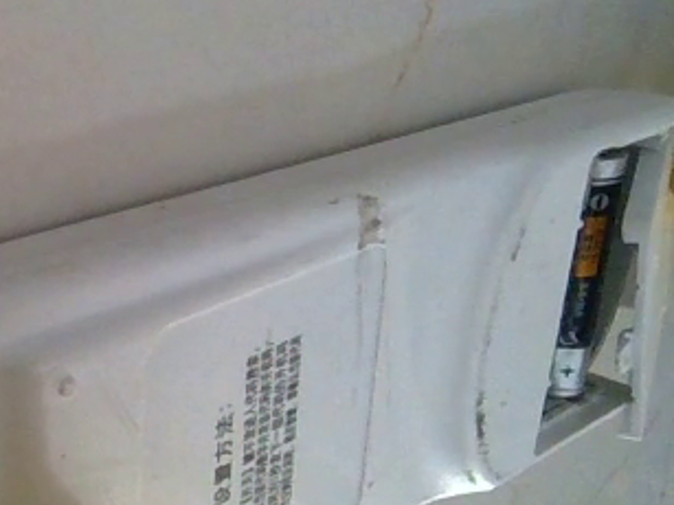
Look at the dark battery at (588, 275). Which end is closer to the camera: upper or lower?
Upper
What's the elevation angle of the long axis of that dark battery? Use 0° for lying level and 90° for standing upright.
4 deg
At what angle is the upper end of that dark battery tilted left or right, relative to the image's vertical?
11 deg right
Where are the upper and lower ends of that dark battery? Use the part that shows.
(613, 149) and (563, 397)
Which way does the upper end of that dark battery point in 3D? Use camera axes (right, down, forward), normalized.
[0.12, -0.98, -0.16]
